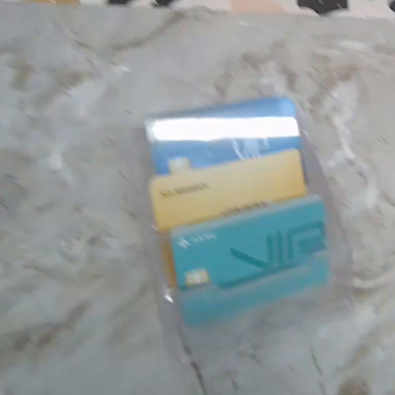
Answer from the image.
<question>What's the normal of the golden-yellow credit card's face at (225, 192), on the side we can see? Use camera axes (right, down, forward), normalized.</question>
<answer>(0.13, -0.10, -0.99)</answer>
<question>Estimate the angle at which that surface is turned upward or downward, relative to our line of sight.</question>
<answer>up by 6 degrees</answer>
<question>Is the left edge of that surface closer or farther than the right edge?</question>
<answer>closer</answer>
